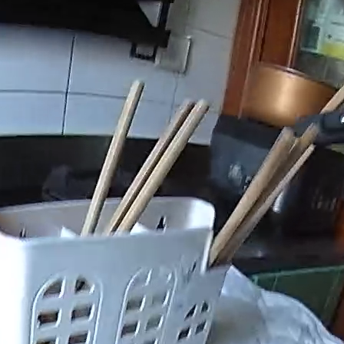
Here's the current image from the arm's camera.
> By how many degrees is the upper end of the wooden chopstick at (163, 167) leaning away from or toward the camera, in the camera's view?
4° away
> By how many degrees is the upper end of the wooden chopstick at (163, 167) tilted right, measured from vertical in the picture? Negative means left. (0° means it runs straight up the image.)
33
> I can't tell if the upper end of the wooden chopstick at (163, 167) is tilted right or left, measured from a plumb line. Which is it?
right
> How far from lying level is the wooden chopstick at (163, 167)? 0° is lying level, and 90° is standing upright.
65°
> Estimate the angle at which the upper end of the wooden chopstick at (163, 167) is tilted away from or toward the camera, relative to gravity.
14° away
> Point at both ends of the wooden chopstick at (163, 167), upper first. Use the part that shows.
(206, 101) and (121, 234)
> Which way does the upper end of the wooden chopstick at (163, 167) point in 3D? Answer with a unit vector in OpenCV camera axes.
(0.52, -0.85, 0.08)
